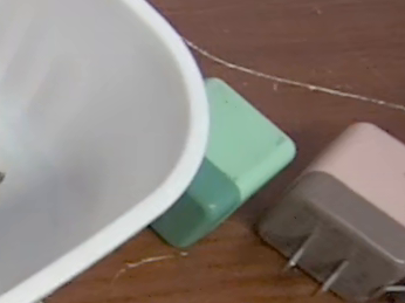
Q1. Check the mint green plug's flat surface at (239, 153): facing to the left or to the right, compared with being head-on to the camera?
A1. to the right

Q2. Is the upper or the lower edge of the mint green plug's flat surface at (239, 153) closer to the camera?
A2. the lower edge

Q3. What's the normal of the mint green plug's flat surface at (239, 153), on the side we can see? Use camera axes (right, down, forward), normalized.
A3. (0.46, -0.55, -0.70)

